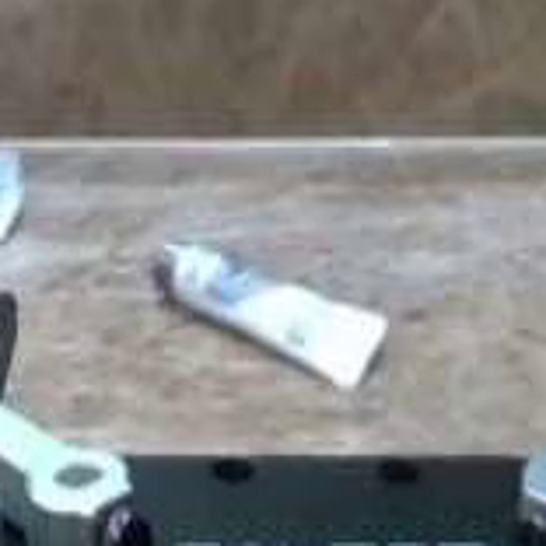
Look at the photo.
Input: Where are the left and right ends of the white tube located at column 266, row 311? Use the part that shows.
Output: column 154, row 261 and column 381, row 361
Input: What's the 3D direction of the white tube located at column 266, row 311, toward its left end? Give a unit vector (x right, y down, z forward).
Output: (-0.88, -0.28, 0.38)
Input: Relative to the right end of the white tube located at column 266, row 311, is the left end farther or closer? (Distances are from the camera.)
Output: farther
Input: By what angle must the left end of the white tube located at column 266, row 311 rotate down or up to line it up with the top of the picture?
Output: turn it 24° down
